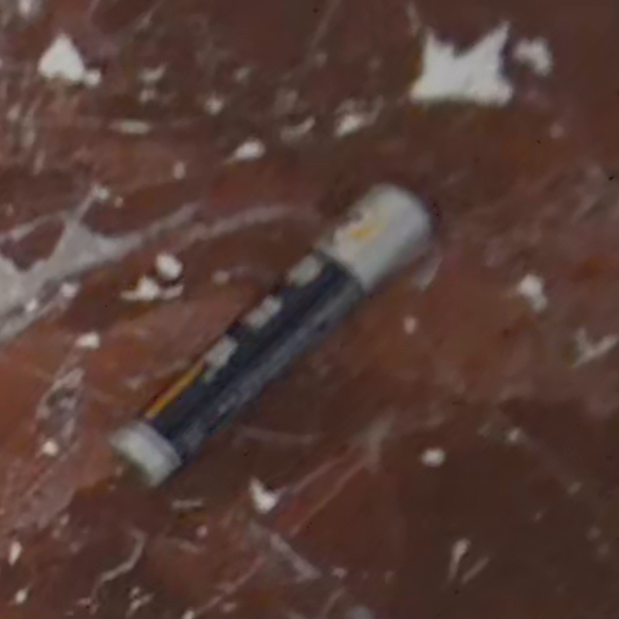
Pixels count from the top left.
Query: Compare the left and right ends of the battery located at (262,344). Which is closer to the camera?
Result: The left end.
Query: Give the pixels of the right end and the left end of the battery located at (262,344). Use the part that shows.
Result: (416,200) and (131,468)
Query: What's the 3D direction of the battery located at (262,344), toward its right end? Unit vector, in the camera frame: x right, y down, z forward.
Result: x=0.67, y=-0.67, z=0.32
